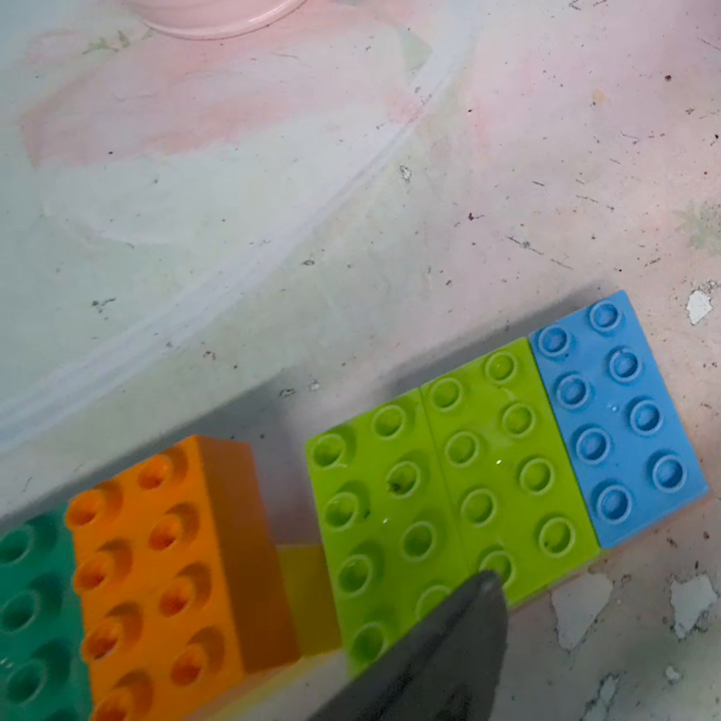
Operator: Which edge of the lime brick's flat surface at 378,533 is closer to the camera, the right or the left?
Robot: The right edge
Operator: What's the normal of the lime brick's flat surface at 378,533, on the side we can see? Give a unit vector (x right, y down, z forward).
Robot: x=-0.53, y=-0.29, z=-0.80
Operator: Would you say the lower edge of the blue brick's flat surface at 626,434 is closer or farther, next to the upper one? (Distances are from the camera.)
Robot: Closer
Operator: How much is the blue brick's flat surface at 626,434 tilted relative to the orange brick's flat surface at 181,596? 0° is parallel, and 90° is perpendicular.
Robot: 2 degrees
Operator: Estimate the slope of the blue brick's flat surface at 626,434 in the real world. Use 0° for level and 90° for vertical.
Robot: 2 degrees
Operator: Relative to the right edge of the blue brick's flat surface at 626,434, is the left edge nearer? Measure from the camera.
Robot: No
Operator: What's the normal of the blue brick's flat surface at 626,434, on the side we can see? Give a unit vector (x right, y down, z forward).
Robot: x=-0.55, y=-0.29, z=-0.78
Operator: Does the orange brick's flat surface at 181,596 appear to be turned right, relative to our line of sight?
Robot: No
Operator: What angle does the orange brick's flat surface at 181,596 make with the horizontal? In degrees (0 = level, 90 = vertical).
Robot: 0 degrees
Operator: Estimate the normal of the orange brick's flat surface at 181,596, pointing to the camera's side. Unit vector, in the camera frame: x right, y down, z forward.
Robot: x=-0.54, y=-0.27, z=-0.80
